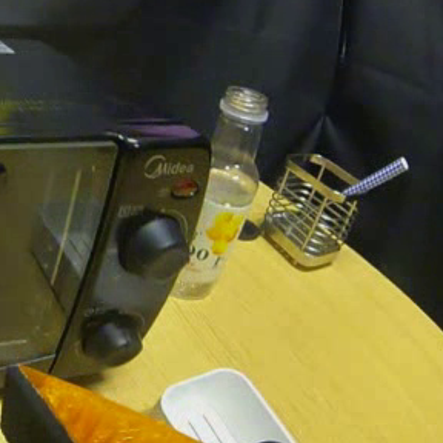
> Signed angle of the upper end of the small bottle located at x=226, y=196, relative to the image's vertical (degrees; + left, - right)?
-14
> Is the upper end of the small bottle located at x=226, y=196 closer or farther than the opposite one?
Closer
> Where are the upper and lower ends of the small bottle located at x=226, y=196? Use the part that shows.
x=246, y=87 and x=193, y=302
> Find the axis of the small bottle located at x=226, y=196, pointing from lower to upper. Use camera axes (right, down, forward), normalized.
(0.24, -0.93, -0.26)
